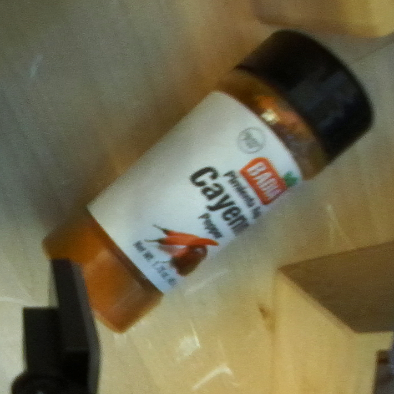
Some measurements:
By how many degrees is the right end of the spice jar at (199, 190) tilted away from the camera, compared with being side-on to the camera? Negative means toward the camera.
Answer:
7
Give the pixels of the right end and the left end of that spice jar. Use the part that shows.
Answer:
(345, 66) and (78, 294)
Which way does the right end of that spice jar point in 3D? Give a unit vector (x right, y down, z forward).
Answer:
(0.75, -0.66, 0.11)
